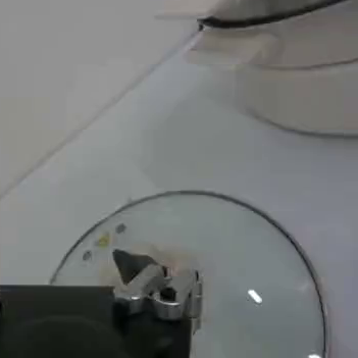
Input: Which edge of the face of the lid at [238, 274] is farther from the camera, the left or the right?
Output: Left
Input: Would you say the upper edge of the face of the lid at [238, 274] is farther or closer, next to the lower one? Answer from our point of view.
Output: Farther
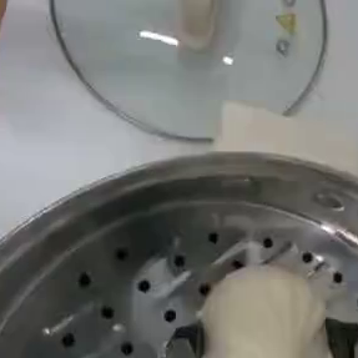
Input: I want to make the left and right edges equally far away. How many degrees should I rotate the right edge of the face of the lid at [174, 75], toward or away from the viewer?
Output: Turn it 1 degree toward the viewer
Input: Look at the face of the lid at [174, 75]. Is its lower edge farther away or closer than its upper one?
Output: Closer
